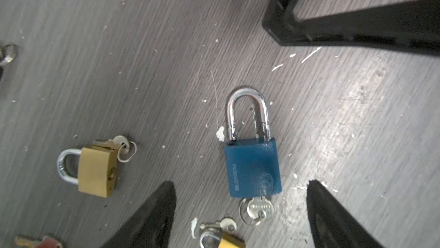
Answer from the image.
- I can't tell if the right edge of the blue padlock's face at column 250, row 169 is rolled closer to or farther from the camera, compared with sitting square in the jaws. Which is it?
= Closer
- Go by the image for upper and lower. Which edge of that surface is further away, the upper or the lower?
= Lower
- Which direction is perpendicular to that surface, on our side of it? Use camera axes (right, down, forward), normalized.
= (-0.23, 0.20, -0.95)
